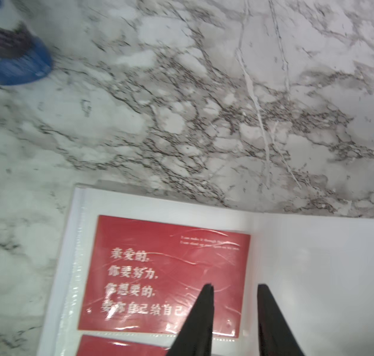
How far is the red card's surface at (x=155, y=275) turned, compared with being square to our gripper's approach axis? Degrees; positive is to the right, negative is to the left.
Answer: 13
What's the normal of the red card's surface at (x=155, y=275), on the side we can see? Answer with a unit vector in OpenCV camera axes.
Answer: x=-0.03, y=-0.09, z=-1.00
